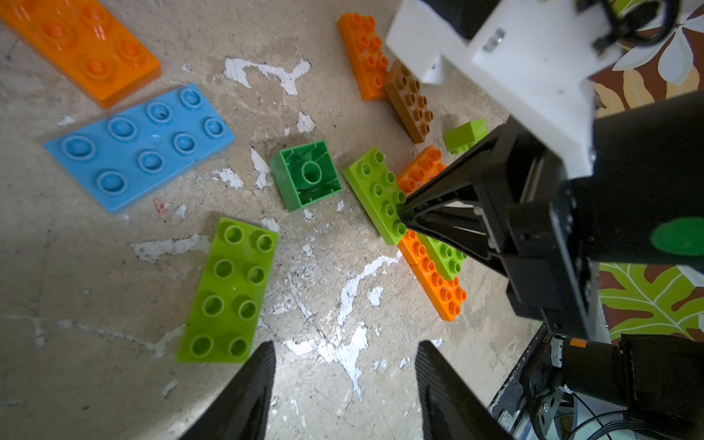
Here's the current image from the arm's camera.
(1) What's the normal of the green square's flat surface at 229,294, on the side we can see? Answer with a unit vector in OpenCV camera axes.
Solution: [0.59, -0.16, -0.79]
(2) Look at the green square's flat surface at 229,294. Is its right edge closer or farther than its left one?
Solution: Farther
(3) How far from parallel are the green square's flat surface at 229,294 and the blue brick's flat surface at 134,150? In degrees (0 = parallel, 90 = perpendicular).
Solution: 2 degrees
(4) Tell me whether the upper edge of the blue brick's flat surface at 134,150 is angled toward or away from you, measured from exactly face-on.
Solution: Away from me
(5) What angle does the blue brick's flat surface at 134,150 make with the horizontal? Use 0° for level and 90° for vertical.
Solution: 1 degree
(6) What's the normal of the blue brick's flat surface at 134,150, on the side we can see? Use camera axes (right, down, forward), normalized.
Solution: [0.57, -0.14, -0.81]
